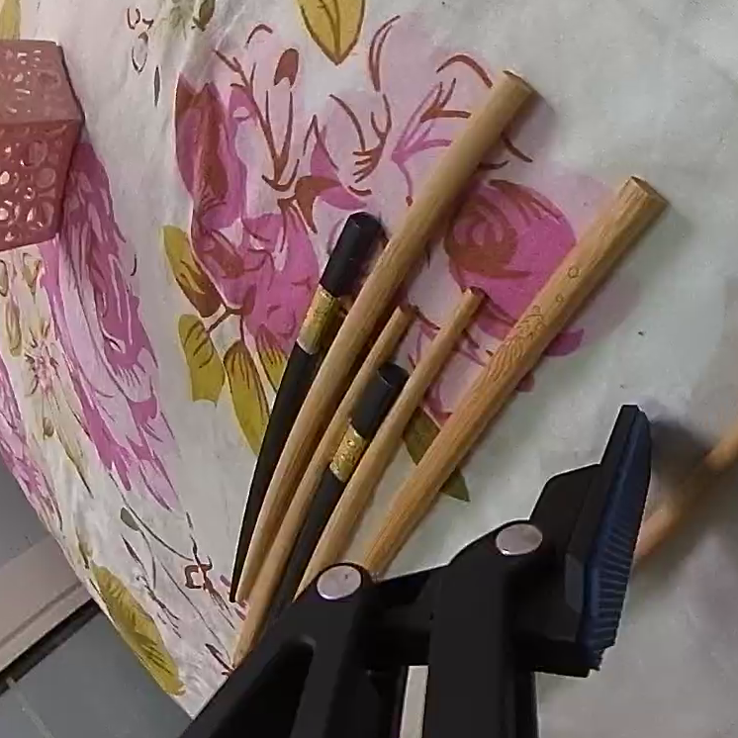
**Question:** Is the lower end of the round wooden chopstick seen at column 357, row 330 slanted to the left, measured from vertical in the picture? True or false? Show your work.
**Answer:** Ends: lower column 239, row 601; upper column 521, row 79
Result: true

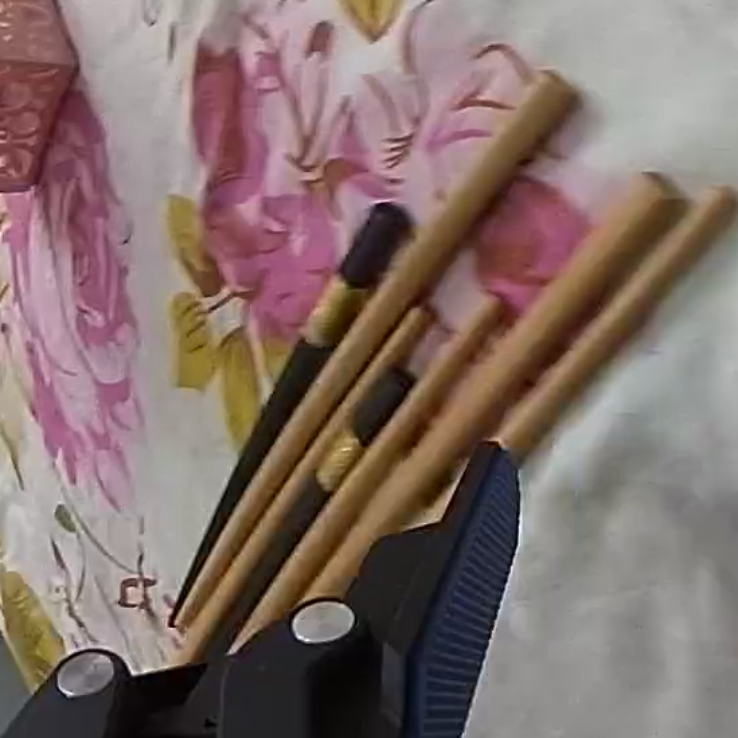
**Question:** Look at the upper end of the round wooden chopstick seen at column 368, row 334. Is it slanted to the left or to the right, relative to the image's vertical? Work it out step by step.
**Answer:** Ends: upper column 564, row 80; lower column 191, row 598
Result: to the right

